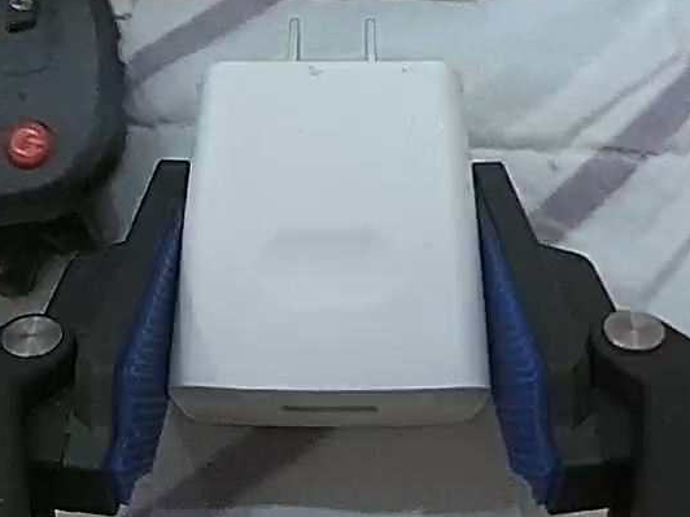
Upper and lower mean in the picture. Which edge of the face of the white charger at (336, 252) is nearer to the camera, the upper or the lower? Lower.
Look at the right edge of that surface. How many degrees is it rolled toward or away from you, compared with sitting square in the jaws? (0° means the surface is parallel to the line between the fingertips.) 1 degree toward.
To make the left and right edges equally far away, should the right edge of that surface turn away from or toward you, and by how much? 0 degrees.
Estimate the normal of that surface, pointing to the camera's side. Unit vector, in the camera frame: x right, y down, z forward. (0.00, -0.37, -0.93)
